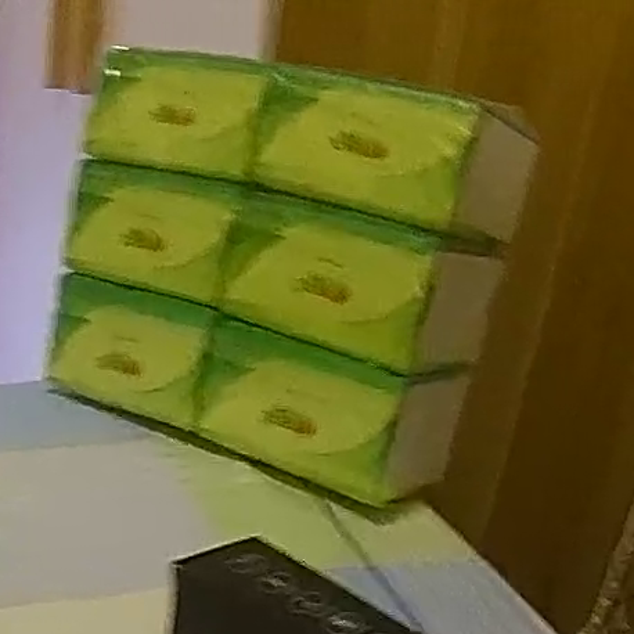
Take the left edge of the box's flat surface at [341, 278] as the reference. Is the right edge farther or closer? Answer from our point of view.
closer

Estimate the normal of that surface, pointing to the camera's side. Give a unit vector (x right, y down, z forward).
[-0.42, 0.00, -0.91]

